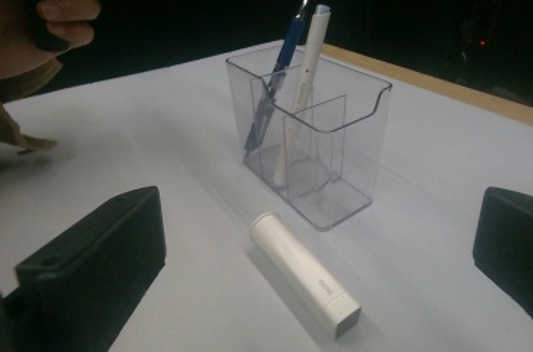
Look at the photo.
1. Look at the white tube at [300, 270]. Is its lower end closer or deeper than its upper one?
closer
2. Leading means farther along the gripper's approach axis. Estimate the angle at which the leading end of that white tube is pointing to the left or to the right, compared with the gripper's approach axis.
left by 37 degrees
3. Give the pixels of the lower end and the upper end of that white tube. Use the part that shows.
[350, 326] and [256, 219]
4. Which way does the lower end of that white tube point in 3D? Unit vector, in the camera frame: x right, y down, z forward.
(0.55, 0.52, -0.65)
